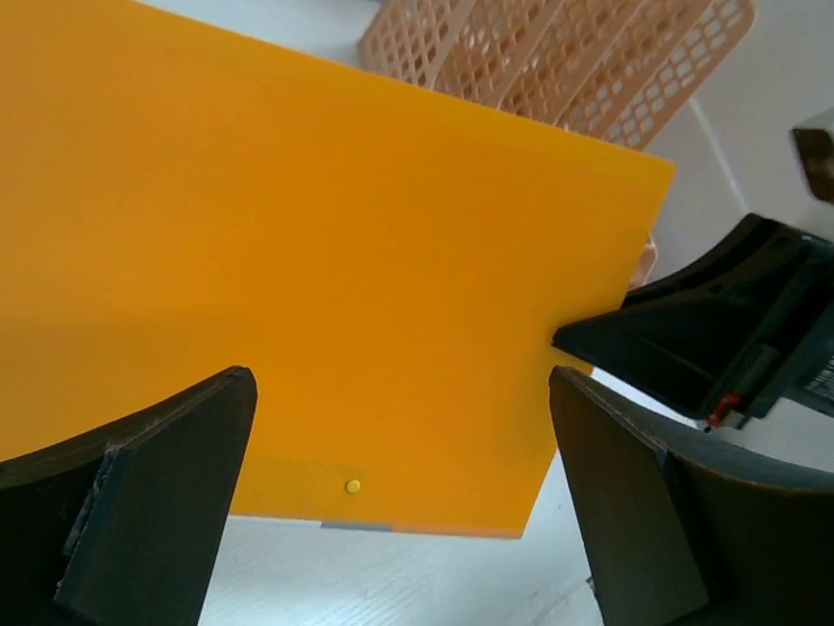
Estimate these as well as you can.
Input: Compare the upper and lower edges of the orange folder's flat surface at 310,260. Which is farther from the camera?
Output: the lower edge
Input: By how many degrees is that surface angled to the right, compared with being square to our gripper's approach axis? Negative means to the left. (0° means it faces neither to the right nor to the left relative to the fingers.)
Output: 13
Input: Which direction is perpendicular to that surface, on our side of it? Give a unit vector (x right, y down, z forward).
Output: (0.19, 0.31, -0.93)
